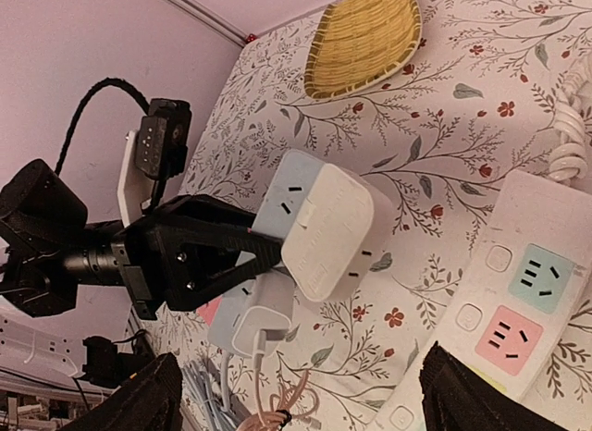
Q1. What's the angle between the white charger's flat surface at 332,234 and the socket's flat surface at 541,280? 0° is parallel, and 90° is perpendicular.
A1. 8°

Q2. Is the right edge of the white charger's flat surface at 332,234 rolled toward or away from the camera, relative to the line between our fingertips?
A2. toward

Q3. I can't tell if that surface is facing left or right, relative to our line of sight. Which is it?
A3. left

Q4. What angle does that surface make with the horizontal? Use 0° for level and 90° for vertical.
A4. 9°

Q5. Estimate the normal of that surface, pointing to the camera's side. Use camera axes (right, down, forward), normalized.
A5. x=-0.79, y=-0.20, z=-0.58

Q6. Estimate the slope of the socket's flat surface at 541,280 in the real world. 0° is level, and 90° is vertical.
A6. 1°

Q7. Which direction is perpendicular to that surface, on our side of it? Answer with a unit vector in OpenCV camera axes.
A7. x=-0.71, y=-0.30, z=-0.64

